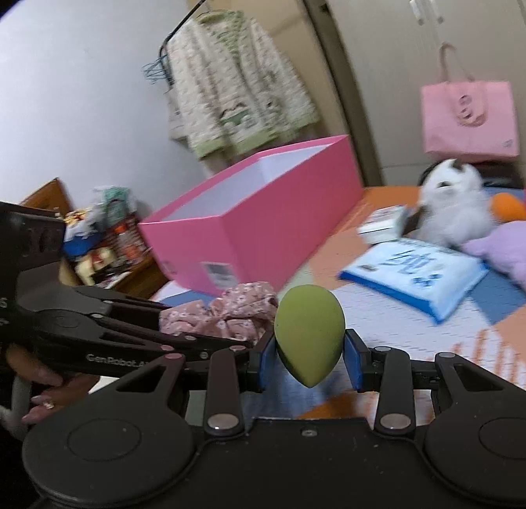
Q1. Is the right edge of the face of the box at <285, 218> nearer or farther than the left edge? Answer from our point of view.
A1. farther

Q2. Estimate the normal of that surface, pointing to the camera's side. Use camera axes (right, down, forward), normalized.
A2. (0.71, 0.05, -0.70)

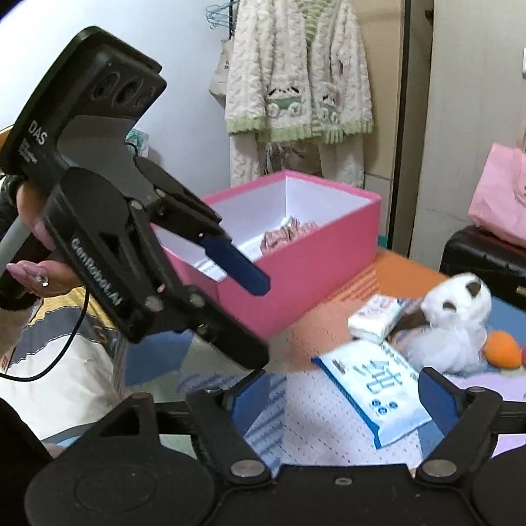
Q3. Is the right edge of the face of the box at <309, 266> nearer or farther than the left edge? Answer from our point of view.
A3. farther

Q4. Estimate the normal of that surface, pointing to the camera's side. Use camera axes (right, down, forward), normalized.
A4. (0.66, 0.35, -0.67)

